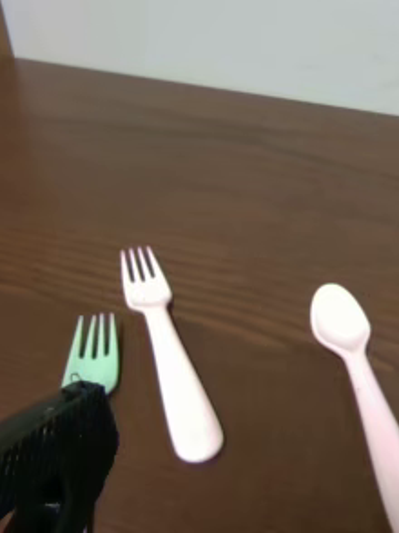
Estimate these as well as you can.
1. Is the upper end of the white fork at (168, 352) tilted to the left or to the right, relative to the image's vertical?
To the left.
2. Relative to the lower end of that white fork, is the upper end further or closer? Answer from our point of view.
Further.
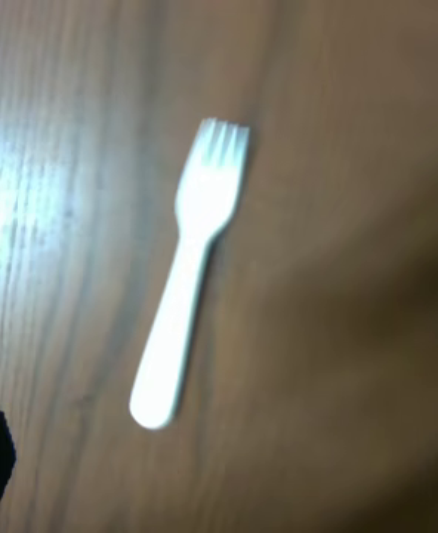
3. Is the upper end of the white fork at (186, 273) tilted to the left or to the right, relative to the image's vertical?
To the right.
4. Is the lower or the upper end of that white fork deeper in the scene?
The lower end.
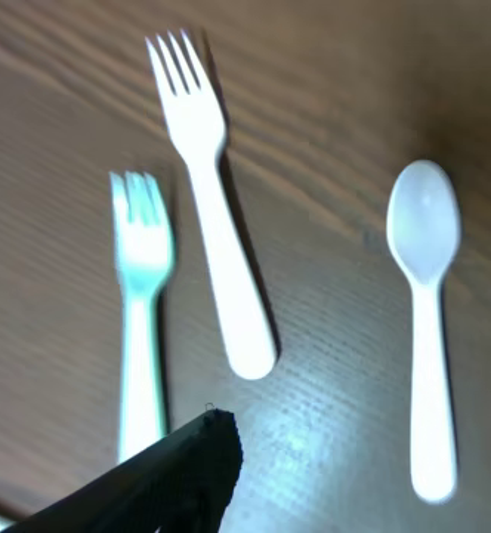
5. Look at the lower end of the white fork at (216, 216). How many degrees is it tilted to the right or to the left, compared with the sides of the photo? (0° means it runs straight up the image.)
To the right by 15 degrees.
